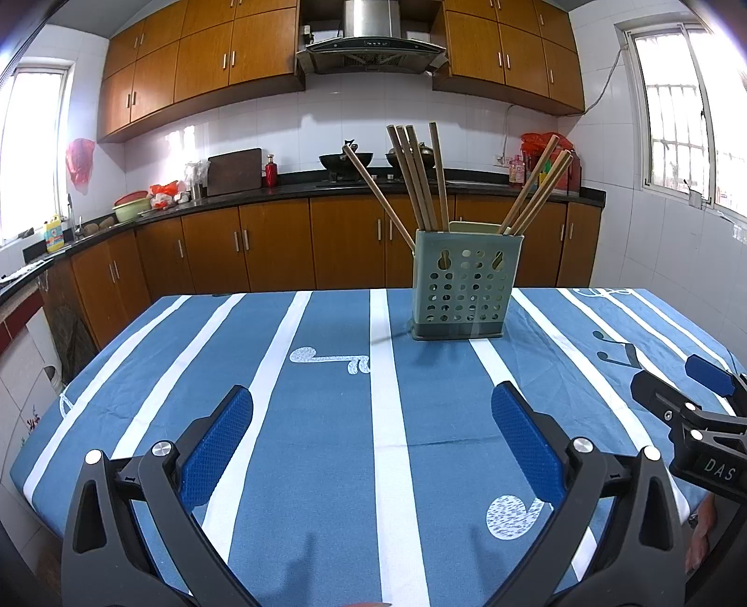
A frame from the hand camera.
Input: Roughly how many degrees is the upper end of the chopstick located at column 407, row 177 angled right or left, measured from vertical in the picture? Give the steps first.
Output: Ends: upper column 390, row 124; lower column 422, row 230
Result: 17 degrees left
